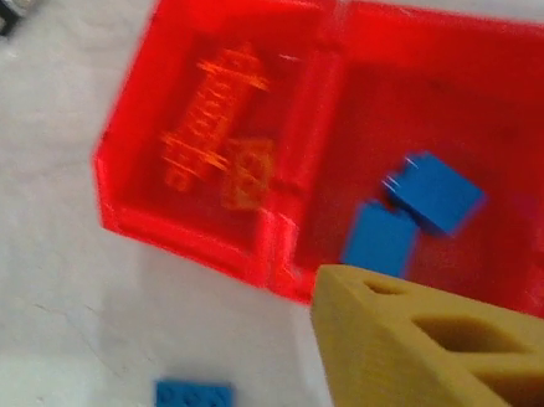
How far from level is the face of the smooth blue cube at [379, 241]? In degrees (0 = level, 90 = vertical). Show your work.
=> Normal (right, down, forward): [-0.10, -0.19, -0.98]
Up: [-0.09, -0.18, -0.98]
Result: 1°
